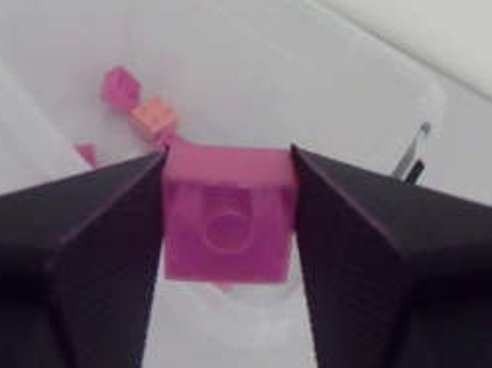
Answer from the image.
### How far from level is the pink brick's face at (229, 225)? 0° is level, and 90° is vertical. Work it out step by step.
Normal (right, down, forward): x=0.02, y=0.43, z=-0.90
Up: x=0.19, y=-0.51, z=-0.84
Result: 57 deg

